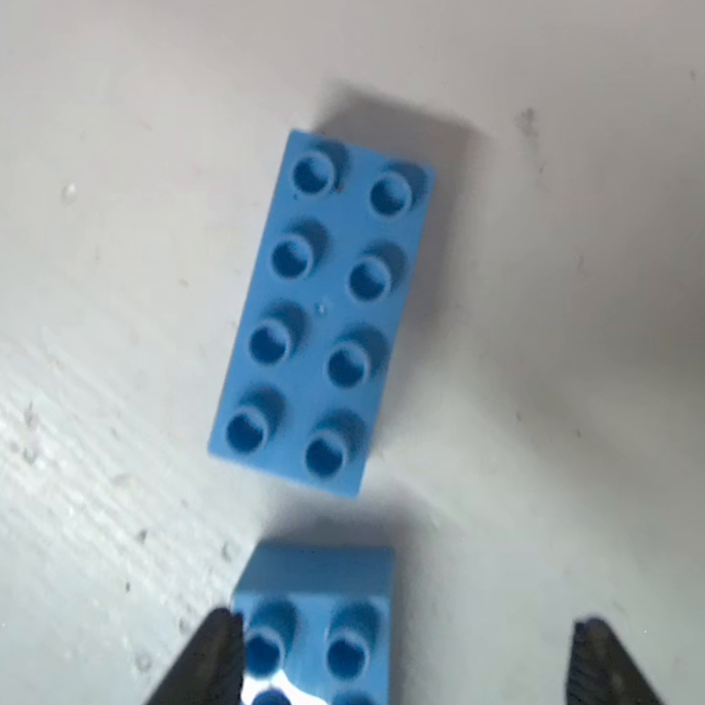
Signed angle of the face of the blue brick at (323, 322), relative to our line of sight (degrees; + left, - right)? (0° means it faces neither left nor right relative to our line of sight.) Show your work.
Normal (right, down, forward): [-0.01, 0.17, -0.98]
Result: 3

